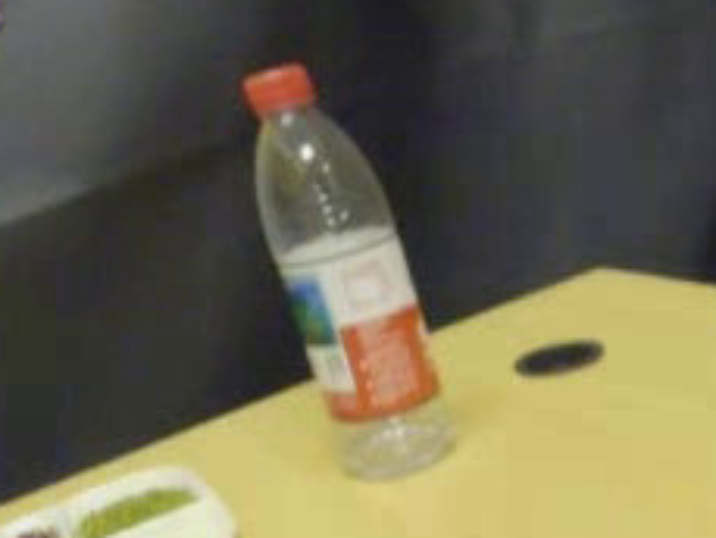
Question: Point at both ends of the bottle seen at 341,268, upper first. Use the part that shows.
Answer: 267,70 and 402,471

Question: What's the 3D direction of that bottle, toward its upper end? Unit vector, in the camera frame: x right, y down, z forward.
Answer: [-0.26, -0.96, -0.05]

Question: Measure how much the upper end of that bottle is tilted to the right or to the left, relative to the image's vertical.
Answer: 19 deg to the left

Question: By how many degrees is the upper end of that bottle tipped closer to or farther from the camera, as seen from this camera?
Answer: 3 deg closer to the camera

